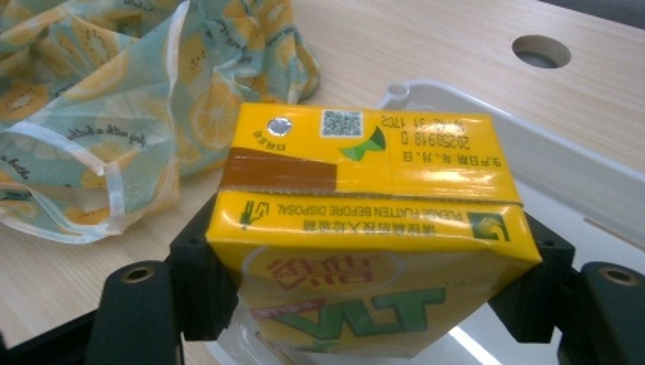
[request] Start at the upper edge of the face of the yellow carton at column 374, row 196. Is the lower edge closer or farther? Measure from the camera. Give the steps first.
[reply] Normal (right, down, forward): [0.01, -0.53, -0.85]
Result: Closer.
